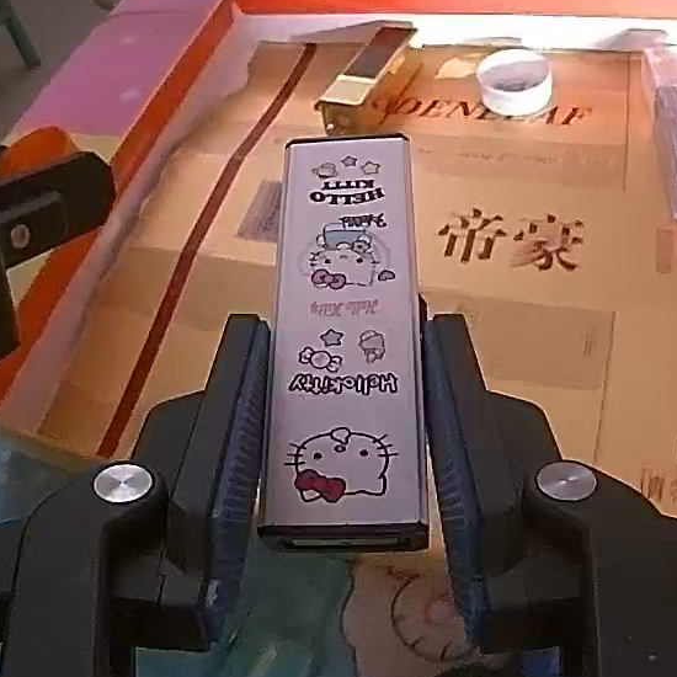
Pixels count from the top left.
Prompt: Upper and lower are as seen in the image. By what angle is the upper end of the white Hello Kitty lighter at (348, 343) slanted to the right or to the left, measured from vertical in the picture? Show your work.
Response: Ends: upper (351, 135); lower (346, 549)
Result: 1° right

